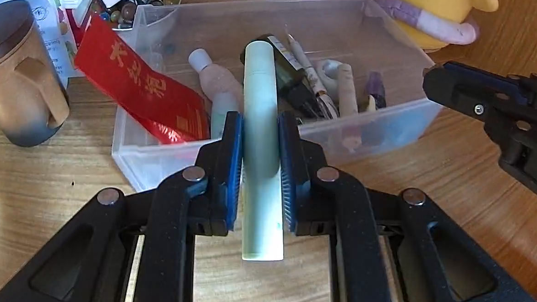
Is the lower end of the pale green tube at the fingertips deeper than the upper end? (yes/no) no
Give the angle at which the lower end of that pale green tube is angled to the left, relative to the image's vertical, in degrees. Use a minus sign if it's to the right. -1
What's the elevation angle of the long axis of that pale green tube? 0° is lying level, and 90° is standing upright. 17 degrees
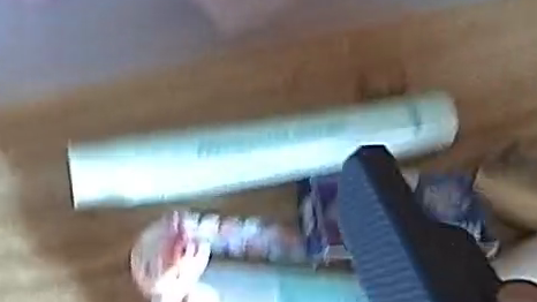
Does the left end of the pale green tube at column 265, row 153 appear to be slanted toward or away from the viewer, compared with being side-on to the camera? toward
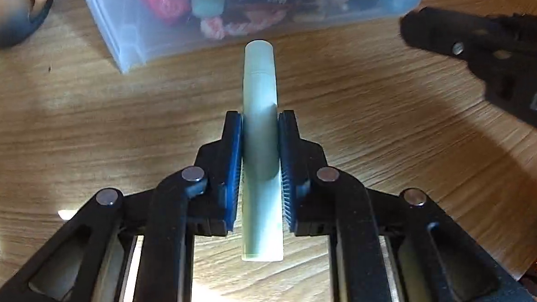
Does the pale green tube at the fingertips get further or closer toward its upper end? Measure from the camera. further
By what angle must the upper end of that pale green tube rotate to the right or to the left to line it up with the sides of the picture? turn it 1 degree right
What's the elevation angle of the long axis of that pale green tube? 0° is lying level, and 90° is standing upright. 1 degree
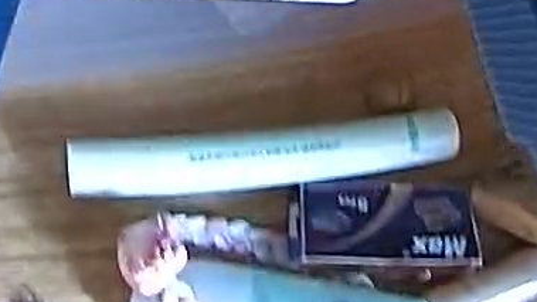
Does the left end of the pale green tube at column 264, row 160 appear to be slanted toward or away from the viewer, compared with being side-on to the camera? toward
